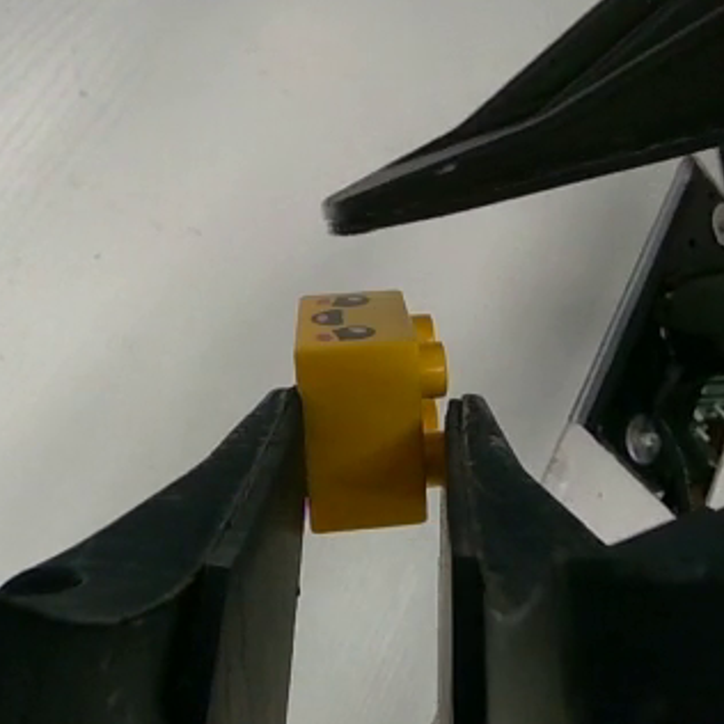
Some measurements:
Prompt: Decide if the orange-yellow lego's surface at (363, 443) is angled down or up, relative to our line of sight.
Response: Down

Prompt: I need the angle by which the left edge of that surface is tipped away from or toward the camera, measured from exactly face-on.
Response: 1° away

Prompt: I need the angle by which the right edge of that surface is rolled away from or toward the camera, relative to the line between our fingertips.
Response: 1° away

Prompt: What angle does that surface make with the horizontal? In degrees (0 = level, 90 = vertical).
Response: 41°

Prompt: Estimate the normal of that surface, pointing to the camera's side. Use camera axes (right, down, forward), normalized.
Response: [-0.02, 0.30, -0.96]

